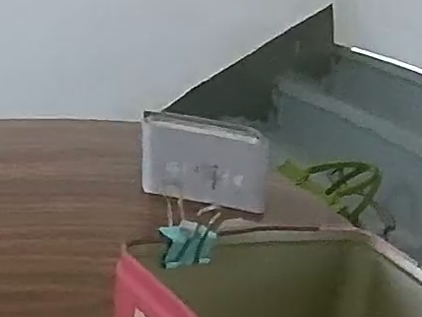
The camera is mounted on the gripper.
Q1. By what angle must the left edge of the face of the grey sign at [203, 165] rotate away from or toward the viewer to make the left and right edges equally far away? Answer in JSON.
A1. {"turn": "away", "degrees": 5}

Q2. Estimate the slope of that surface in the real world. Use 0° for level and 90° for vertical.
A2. 87°

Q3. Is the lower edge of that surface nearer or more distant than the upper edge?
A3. More distant

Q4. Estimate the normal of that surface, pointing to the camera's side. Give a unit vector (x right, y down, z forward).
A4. x=0.09, y=0.17, z=-0.98

